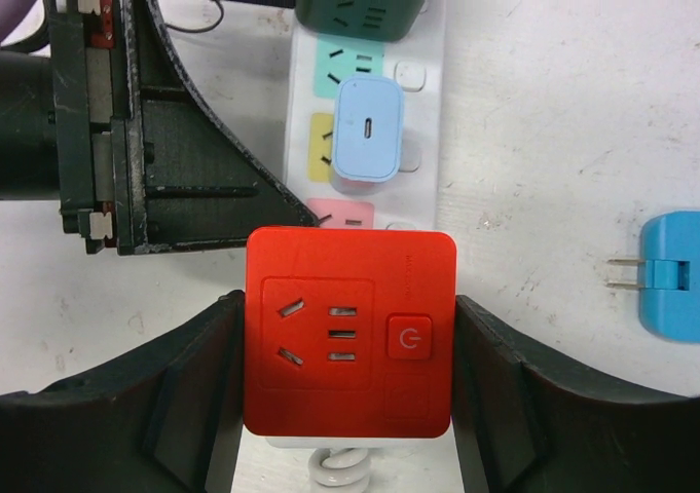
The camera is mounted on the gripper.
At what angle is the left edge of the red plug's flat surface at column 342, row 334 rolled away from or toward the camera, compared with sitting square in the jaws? 1° toward
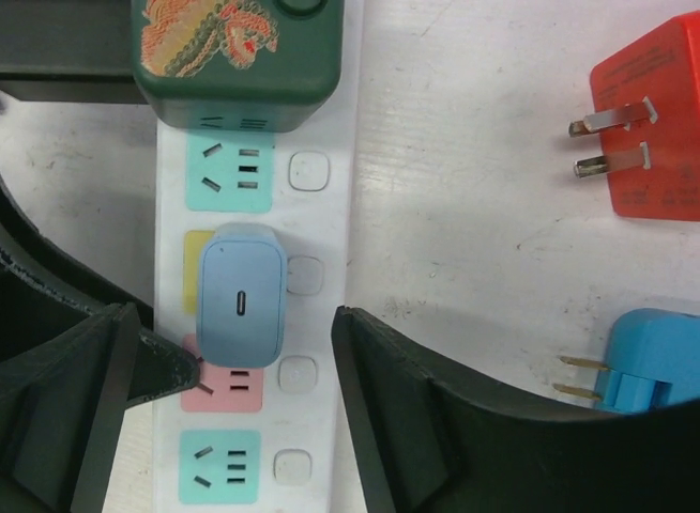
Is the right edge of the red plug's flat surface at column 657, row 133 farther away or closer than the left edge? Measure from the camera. Closer
